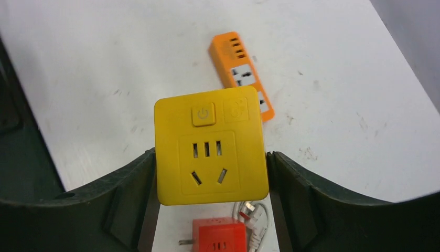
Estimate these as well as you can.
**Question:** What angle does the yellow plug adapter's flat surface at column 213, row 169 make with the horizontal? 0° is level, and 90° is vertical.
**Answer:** 24°

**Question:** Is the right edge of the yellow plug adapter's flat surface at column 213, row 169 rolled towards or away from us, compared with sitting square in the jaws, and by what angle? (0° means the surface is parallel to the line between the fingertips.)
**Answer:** towards us by 9°

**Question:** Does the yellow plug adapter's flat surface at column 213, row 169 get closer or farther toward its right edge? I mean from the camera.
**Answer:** closer

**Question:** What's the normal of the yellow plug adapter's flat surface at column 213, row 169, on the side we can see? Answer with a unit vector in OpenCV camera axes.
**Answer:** [-0.16, -0.14, -0.98]

